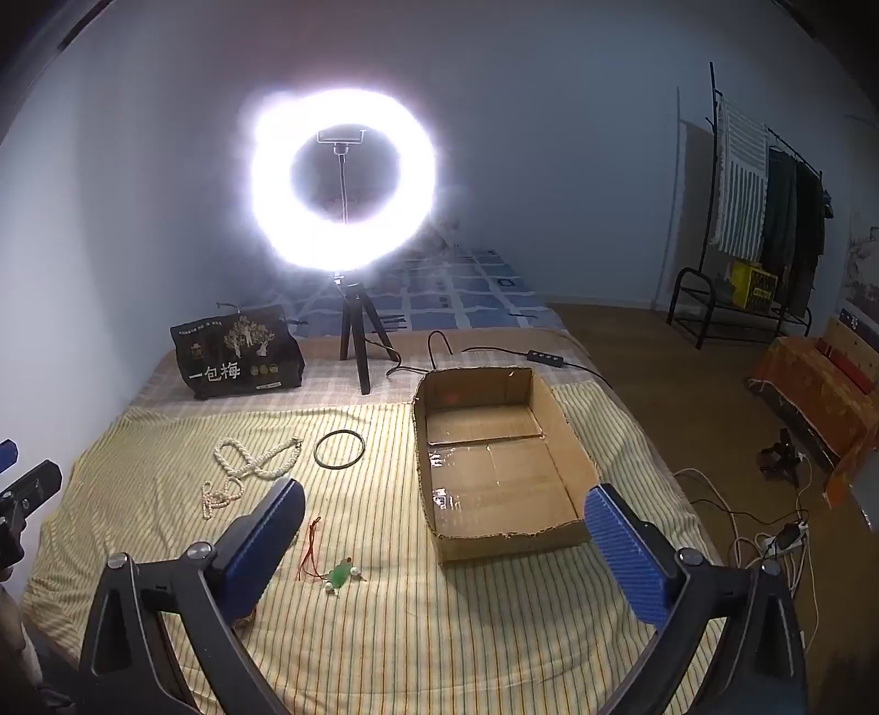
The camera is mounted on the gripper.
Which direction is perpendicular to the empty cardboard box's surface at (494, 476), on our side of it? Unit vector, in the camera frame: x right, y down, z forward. (-0.02, -0.87, -0.49)
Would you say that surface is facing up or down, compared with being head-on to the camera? up
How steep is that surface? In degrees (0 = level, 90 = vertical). 1°
